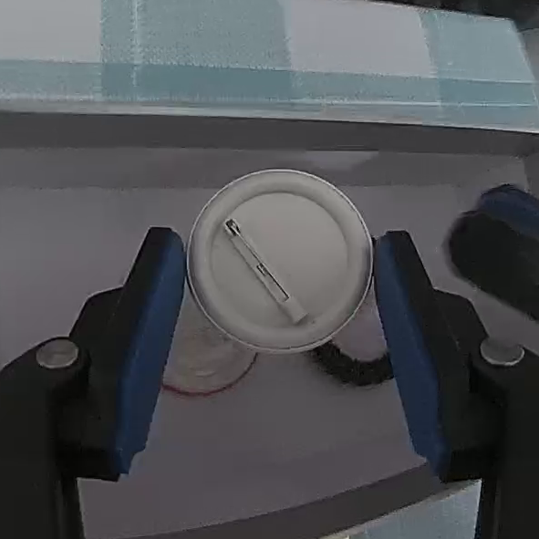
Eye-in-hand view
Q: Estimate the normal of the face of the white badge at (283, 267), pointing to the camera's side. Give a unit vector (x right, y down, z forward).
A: x=-0.01, y=-0.08, z=-1.00
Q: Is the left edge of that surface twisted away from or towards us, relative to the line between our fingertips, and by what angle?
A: Away from us by 1 degree
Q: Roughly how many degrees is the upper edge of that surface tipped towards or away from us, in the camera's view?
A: Away from us by 5 degrees
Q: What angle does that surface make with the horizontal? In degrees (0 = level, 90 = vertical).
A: 27 degrees
